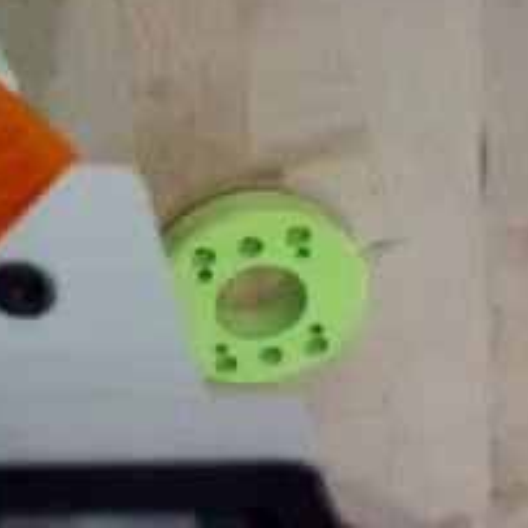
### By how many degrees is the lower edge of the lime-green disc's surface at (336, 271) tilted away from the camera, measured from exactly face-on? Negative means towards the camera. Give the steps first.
Normal (right, down, forward): (0.32, 0.54, -0.78)
Result: 36

